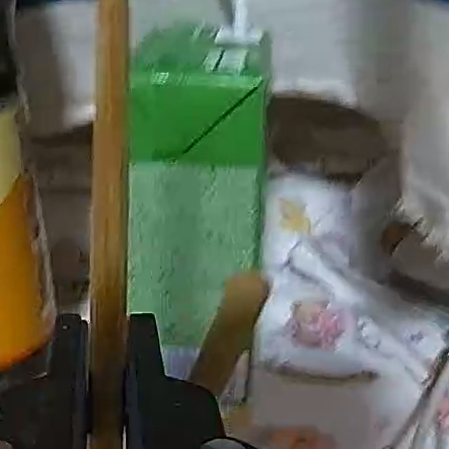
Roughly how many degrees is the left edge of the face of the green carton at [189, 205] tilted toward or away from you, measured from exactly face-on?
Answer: away by 7°
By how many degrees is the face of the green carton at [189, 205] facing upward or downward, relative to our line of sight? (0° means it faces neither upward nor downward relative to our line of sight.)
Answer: down by 26°
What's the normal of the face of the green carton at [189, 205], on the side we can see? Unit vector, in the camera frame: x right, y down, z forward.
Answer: [-0.06, 0.46, -0.89]
